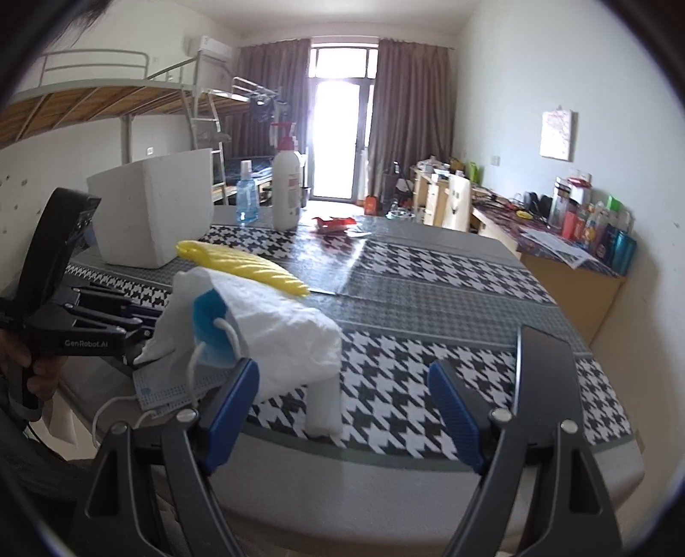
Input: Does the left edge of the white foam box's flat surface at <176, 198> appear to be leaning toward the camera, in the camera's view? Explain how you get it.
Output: Normal (right, down, forward): x=0.99, y=0.15, z=0.03
Result: Yes.
